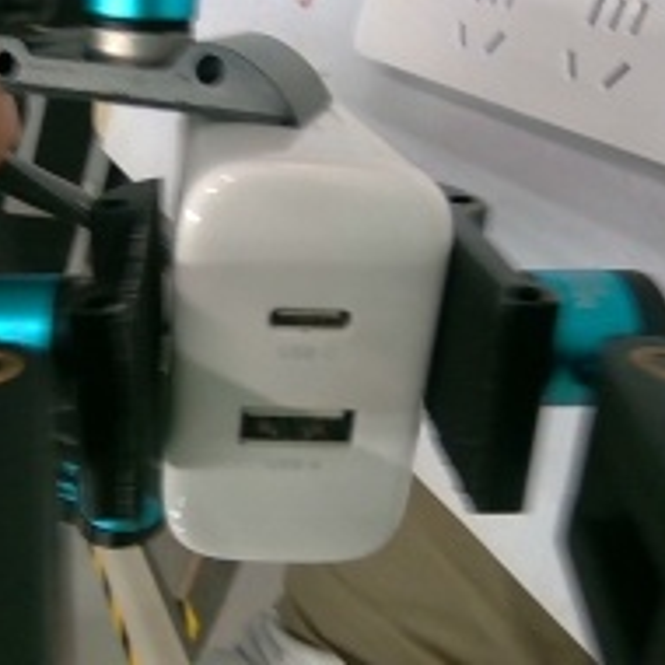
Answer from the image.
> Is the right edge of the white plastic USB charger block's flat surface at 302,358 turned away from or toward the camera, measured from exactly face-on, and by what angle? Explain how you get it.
Normal (right, down, forward): x=0.19, y=0.44, z=-0.88
Result: 10° away.
